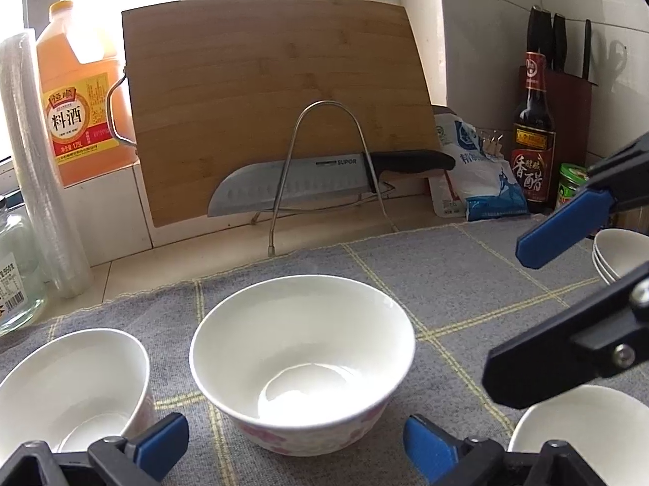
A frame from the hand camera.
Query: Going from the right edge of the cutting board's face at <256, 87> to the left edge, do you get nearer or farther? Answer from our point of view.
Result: Nearer
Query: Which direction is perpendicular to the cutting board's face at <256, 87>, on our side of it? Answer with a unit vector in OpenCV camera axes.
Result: [0.41, 0.05, -0.91]
